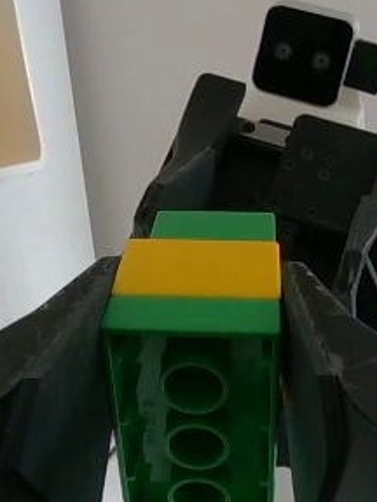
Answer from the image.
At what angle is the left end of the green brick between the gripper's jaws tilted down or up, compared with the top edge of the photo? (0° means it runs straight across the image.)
Up by 2°
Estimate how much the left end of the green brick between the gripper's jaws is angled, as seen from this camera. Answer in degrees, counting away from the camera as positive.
5
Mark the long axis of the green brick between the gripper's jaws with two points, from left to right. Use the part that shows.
<151, 223> and <275, 228>
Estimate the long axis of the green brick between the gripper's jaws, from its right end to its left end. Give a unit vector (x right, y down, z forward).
[-0.99, -0.04, 0.13]
